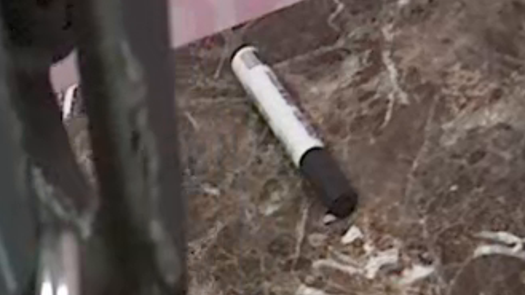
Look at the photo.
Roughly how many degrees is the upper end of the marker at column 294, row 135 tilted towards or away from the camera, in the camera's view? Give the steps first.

Ends: upper column 237, row 49; lower column 351, row 220
Axis, lower to upper (right, down, forward): (-0.35, -0.53, 0.77)
Result: 51 degrees away

